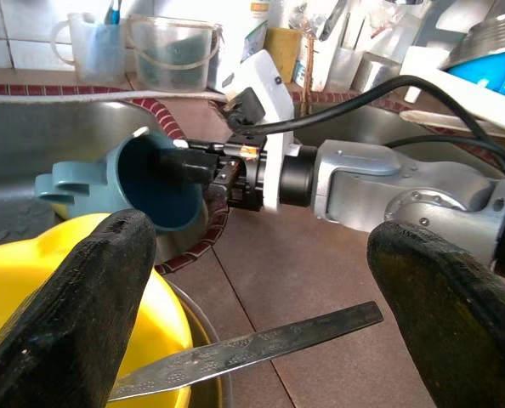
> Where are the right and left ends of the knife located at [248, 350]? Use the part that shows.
[379, 310] and [108, 390]
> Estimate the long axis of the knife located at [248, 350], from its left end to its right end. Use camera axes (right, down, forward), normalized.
x=0.95, y=-0.32, z=-0.04
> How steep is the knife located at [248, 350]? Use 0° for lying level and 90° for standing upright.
28 degrees
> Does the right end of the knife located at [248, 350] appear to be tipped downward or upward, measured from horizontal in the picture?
up
